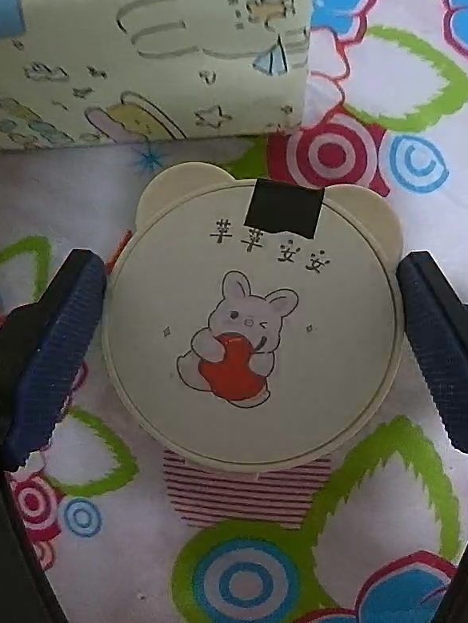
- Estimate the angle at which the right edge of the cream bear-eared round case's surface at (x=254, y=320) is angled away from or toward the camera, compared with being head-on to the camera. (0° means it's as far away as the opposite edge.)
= Toward by 4°
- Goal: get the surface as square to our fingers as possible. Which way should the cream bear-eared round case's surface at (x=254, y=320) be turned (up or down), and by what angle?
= Turn it down by 40°
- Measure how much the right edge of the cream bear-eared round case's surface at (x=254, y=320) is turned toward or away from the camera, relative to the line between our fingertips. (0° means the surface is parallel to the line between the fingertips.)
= Toward by 5°
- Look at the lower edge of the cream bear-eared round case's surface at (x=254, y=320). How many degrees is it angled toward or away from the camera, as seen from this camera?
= Toward by 3°
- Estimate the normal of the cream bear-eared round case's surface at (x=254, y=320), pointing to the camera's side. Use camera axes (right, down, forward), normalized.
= (-0.12, -0.07, -0.99)
